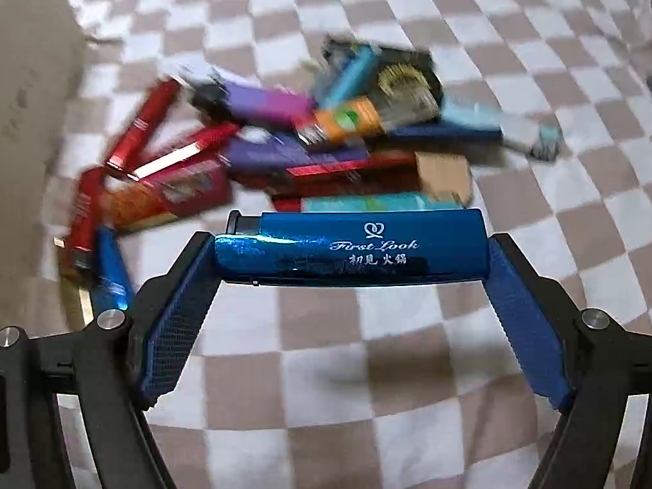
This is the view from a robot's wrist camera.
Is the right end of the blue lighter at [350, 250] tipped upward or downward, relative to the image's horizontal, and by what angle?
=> 0°
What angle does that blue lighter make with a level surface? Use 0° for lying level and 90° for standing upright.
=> 1°
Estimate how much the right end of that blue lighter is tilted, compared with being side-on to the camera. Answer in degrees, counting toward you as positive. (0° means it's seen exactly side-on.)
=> 1
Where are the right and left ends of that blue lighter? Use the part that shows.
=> [487, 245] and [214, 247]
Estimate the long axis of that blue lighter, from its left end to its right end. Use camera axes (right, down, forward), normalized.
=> [1.00, 0.00, -0.08]
